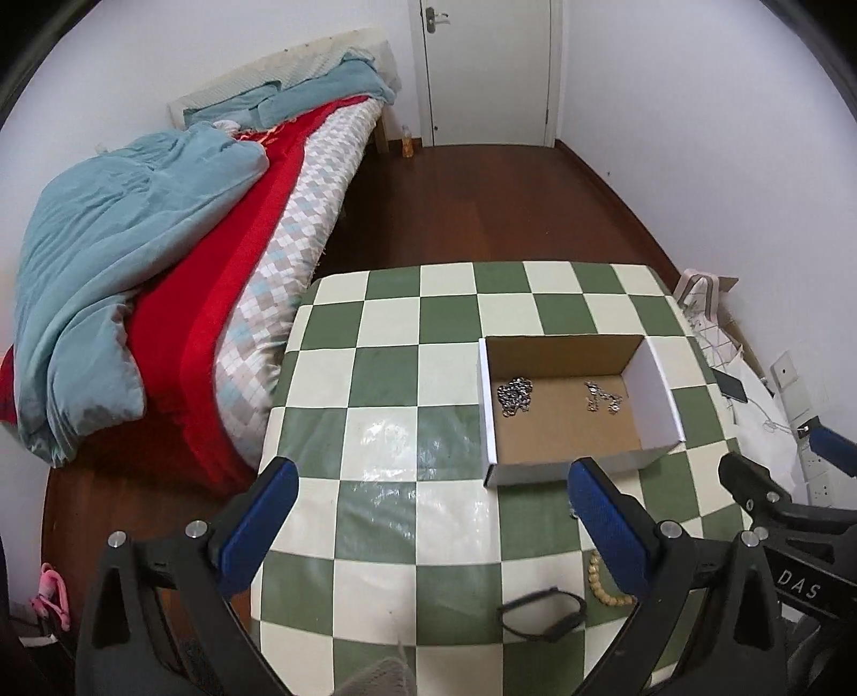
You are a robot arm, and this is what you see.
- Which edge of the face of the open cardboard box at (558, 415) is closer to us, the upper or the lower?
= The lower edge
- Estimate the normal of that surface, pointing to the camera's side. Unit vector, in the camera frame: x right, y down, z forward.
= x=-0.07, y=-0.58, z=-0.81
